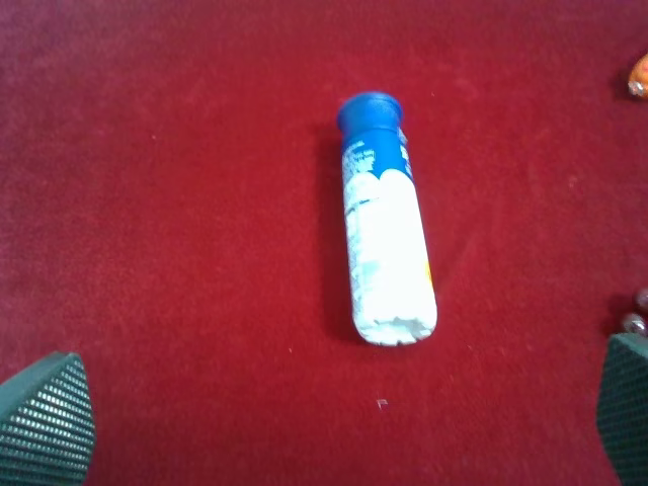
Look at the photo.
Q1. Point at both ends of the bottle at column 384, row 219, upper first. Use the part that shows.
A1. column 367, row 92 and column 402, row 344

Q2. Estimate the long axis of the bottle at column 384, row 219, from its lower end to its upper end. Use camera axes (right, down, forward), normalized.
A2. [-0.06, -0.85, 0.53]

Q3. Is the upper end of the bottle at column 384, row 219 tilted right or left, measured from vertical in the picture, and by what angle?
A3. Left by 8 degrees.

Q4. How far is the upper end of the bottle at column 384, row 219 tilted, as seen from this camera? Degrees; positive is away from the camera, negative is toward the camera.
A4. 35

